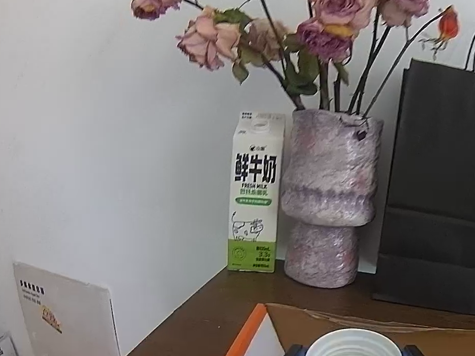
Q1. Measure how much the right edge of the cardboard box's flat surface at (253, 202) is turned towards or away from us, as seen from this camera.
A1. 6° towards

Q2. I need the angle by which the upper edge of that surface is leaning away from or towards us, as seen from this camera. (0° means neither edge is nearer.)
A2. 10° towards

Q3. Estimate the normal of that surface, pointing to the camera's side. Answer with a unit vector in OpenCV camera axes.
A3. [-0.15, 0.11, -0.98]

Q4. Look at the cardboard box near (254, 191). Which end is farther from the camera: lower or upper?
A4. Lower

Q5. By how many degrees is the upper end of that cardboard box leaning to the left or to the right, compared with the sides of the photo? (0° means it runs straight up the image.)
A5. 2° right

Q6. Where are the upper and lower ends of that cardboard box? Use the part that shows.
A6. (258, 112) and (253, 271)

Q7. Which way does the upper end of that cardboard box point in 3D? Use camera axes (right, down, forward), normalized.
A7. [0.01, -0.99, -0.11]

